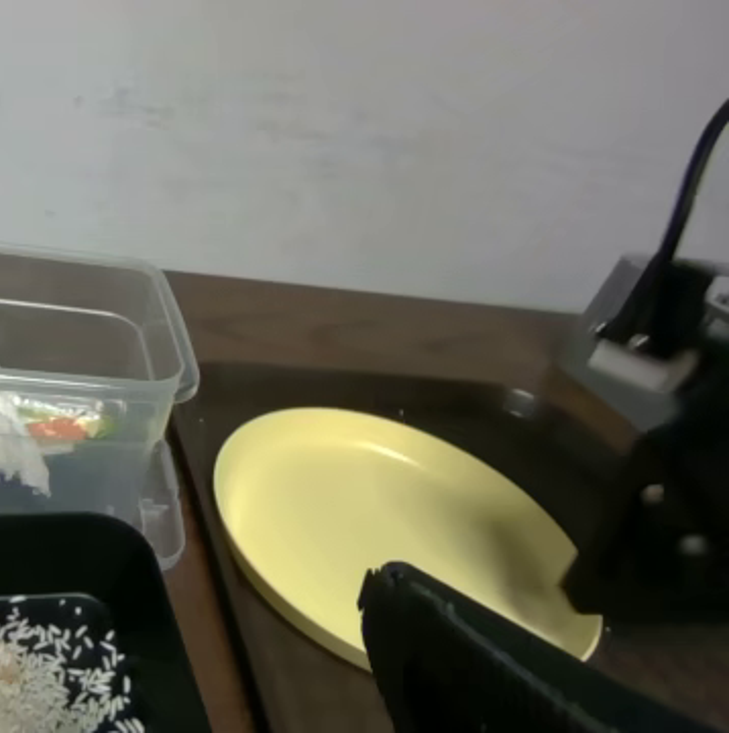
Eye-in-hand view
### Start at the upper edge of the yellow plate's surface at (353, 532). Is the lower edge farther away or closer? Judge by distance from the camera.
closer

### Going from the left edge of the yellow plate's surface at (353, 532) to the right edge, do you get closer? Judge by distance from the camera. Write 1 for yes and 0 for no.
0

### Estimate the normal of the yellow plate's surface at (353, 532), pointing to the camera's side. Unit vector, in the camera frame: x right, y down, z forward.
[0.36, -0.82, -0.44]

